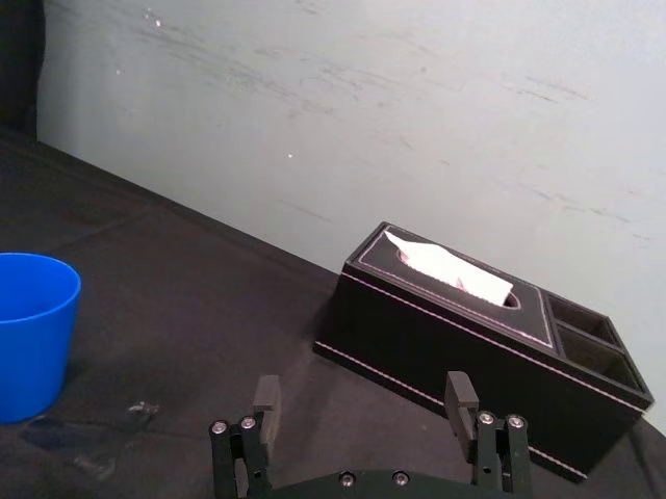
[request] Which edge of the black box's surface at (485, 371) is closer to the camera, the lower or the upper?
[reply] upper
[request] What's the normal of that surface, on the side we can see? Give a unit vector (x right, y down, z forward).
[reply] (-0.35, 0.32, -0.88)
